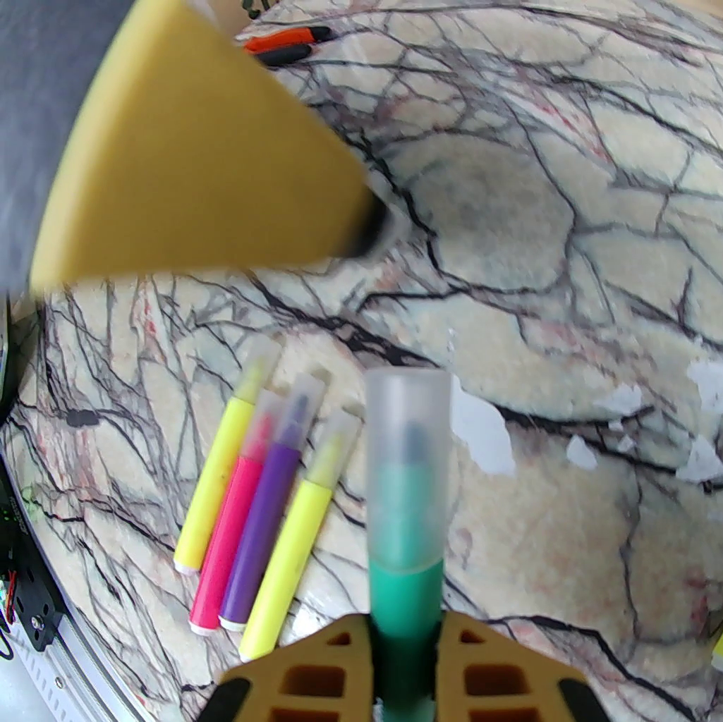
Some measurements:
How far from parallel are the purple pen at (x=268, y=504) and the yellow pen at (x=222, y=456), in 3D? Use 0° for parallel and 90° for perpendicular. 2°
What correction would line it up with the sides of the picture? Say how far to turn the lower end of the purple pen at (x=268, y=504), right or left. turn it 18° right
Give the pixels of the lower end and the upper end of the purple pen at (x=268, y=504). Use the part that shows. (x=230, y=630) and (x=312, y=376)
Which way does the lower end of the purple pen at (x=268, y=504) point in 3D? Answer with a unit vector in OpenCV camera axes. (-0.32, 0.91, -0.28)
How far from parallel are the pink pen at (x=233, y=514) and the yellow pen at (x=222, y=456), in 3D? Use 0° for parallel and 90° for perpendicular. 2°
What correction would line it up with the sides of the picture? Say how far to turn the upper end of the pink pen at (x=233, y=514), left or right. turn it 18° left
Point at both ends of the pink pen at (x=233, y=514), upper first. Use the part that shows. (x=275, y=393) and (x=199, y=634)
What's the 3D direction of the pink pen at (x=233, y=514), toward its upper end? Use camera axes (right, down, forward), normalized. (0.33, -0.91, 0.25)
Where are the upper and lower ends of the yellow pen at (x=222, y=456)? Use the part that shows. (x=270, y=338) and (x=182, y=574)
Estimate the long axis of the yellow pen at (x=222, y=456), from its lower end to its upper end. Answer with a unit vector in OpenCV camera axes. (0.35, -0.90, 0.27)
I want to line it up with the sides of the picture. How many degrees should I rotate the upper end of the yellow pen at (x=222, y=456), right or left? turn it 21° left
